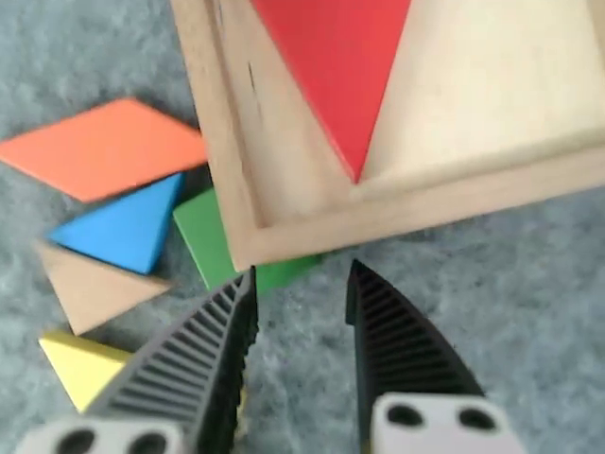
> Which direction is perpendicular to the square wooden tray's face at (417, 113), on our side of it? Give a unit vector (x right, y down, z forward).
x=-0.05, y=0.04, z=-1.00
